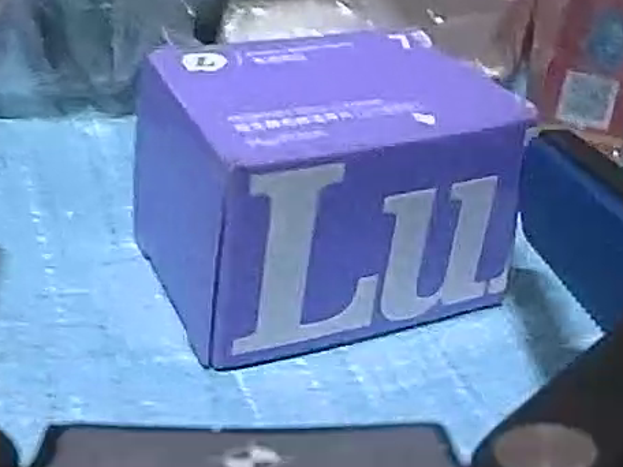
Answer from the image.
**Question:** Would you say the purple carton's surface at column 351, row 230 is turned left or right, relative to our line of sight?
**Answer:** right

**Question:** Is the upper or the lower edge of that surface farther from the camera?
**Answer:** lower

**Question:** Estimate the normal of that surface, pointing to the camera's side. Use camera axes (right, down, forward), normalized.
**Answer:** x=0.41, y=0.56, z=-0.72

